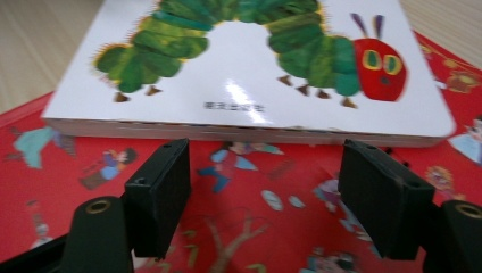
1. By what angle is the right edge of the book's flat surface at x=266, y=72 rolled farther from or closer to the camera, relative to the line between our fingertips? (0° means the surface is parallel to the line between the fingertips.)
0 degrees
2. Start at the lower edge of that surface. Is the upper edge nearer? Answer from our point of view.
no
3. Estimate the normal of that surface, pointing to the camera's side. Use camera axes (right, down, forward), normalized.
[0.02, -0.47, -0.88]
